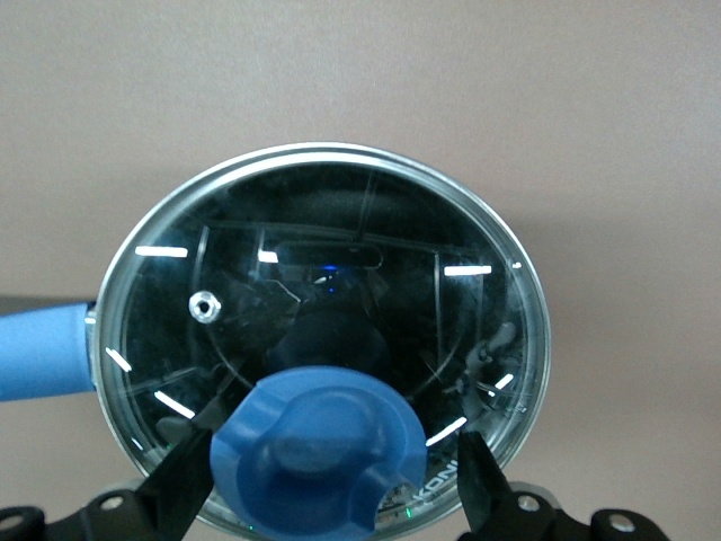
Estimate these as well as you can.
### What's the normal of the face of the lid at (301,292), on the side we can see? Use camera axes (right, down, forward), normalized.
(0.06, 0.18, -0.98)

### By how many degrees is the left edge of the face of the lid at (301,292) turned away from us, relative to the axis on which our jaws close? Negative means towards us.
-4

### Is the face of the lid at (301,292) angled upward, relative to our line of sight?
no

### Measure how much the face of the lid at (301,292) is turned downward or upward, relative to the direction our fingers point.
down by 6°

